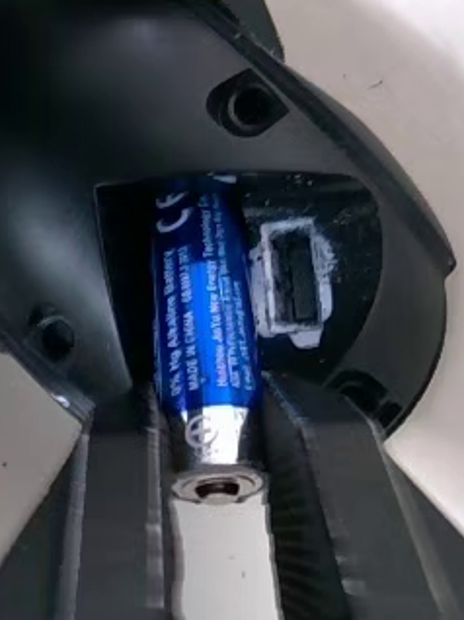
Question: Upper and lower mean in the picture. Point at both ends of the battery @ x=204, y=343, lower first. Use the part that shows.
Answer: x=218, y=503 and x=190, y=181

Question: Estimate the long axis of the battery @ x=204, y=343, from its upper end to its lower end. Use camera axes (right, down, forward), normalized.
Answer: [0.10, 0.90, -0.43]

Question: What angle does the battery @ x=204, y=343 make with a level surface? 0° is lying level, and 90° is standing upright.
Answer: 19 deg

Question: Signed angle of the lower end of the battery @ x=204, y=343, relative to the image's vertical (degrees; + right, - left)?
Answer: 5

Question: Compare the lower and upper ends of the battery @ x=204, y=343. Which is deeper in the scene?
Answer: upper

